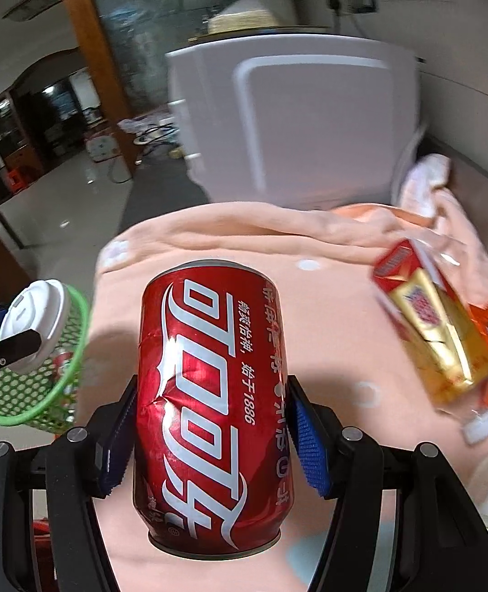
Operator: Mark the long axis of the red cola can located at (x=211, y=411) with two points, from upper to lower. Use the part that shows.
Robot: (x=206, y=260) and (x=217, y=559)
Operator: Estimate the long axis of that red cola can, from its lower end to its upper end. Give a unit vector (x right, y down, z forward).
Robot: [-0.09, -0.88, 0.47]
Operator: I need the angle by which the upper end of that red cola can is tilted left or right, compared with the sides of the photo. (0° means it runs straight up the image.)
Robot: left by 2 deg
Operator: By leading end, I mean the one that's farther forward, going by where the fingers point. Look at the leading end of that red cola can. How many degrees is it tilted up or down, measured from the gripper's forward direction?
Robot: up by 50 deg
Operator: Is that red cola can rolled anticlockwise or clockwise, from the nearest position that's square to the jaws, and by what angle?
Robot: anticlockwise by 3 deg
